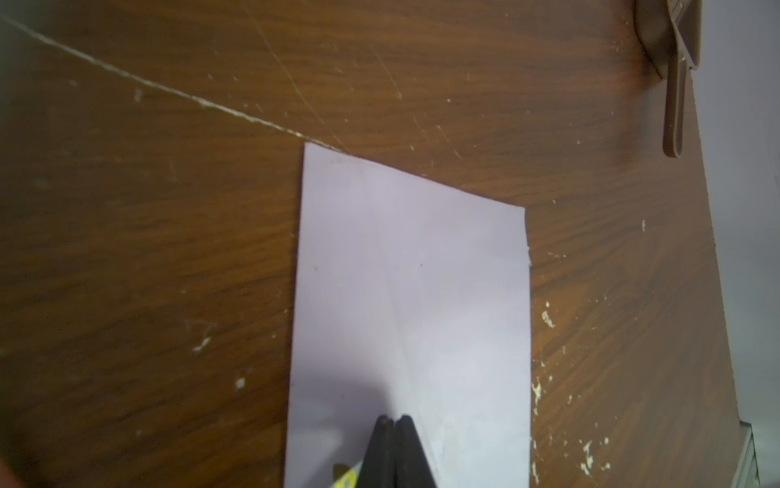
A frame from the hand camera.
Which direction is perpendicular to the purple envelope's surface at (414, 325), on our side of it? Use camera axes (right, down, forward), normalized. (0.50, -0.13, -0.86)
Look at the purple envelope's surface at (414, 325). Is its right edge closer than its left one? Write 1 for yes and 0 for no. 0
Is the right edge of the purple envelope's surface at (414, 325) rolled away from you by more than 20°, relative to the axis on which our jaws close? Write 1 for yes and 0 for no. 1
